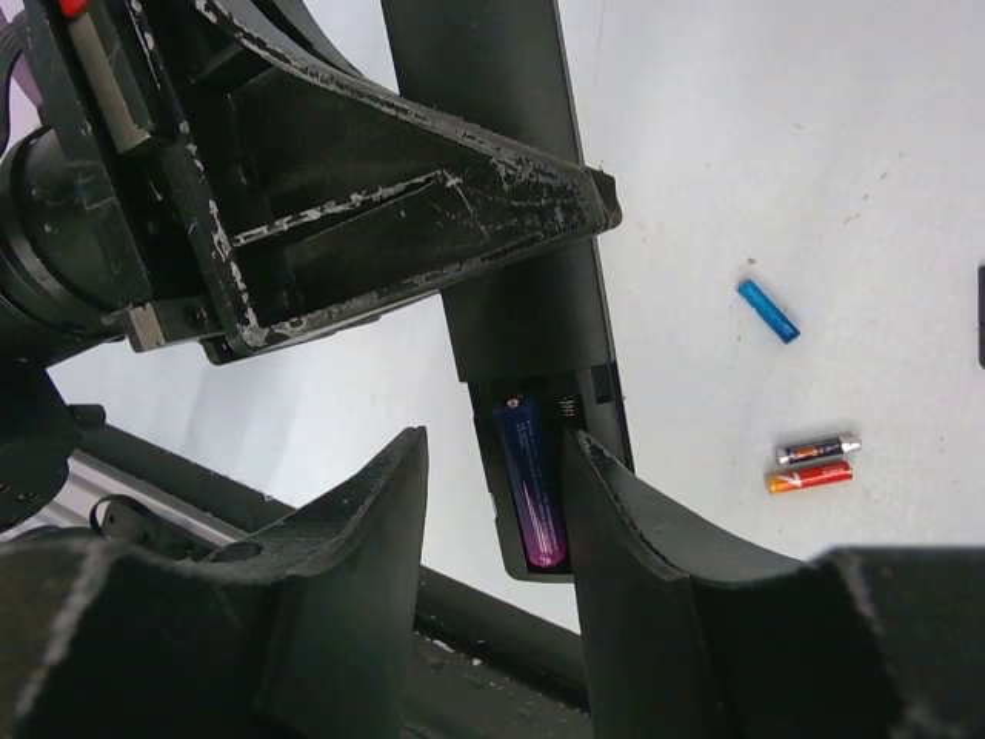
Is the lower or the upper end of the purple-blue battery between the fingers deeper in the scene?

Lower.

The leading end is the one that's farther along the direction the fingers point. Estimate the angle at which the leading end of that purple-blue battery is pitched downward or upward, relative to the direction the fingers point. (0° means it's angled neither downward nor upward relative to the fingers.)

Up by 48 deg.

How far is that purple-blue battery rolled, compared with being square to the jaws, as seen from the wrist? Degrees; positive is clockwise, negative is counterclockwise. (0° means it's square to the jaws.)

-16

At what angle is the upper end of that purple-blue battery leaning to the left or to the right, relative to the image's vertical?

Left by 12 deg.

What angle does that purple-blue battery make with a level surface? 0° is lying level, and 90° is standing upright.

18 deg.

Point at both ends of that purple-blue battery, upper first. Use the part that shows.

(514, 400) and (551, 567)

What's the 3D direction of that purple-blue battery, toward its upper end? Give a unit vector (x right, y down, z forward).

x=-0.22, y=-0.97, z=-0.14

